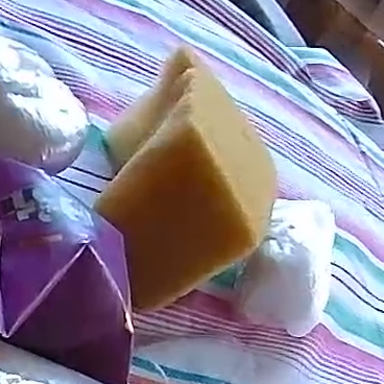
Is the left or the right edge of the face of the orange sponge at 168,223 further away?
left
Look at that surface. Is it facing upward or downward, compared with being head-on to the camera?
down
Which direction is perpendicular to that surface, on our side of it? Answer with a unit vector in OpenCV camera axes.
[-0.23, 0.35, -0.91]
